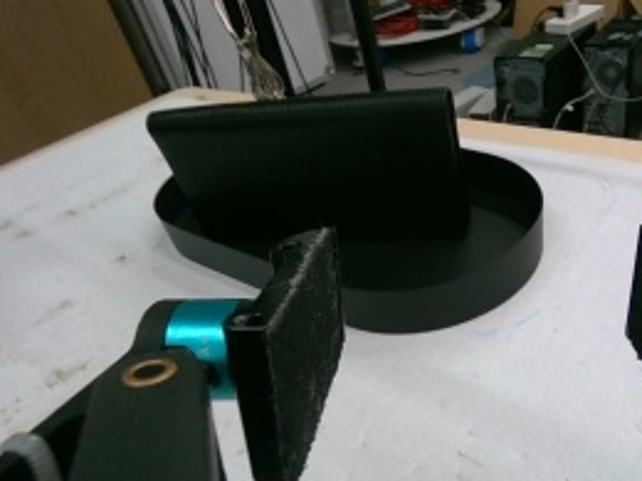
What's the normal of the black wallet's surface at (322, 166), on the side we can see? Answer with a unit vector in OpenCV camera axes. x=-0.33, y=0.60, z=-0.73
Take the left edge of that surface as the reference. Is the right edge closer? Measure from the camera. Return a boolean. true
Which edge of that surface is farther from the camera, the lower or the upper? the lower edge
